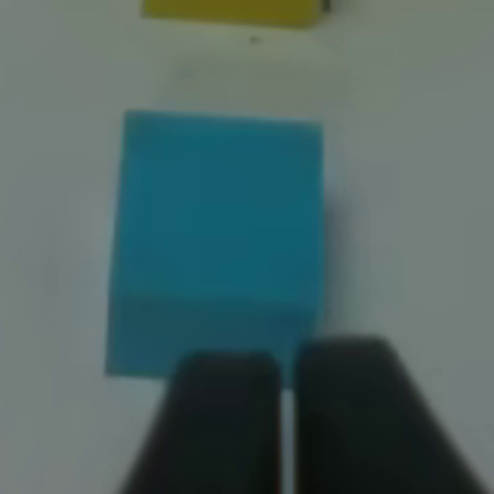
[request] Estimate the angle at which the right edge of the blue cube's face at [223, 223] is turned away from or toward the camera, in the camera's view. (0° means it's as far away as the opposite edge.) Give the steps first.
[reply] Normal (right, down, forward): (0.11, -0.45, -0.89)
Result: away by 6 deg
